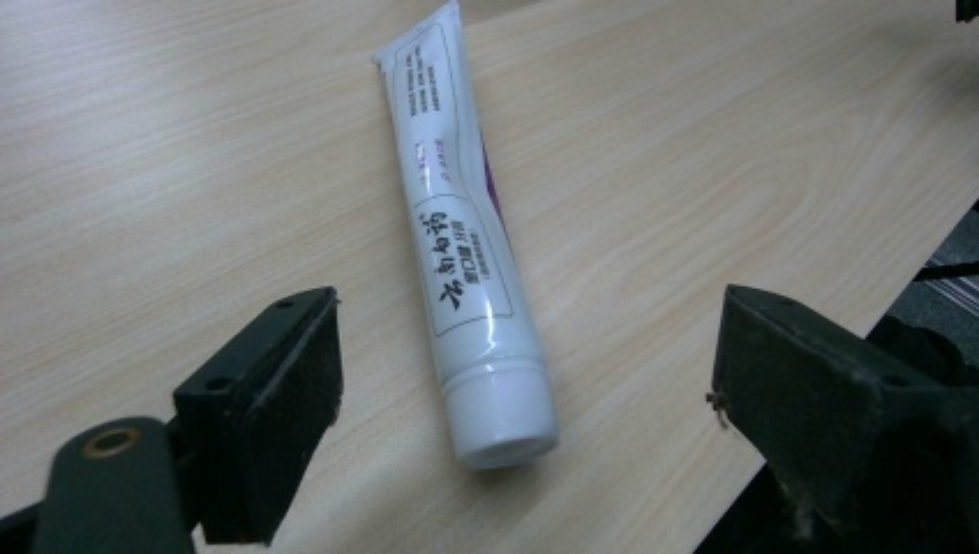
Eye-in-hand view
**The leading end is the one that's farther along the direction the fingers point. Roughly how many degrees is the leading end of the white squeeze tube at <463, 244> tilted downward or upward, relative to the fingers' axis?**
upward by 38 degrees

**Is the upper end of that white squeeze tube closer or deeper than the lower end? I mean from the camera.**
deeper

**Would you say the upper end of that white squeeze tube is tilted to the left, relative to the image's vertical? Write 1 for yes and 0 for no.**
1

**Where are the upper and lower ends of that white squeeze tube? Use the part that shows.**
<417, 7> and <507, 466>

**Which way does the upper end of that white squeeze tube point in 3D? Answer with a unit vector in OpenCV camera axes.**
[-0.18, -0.81, 0.56]

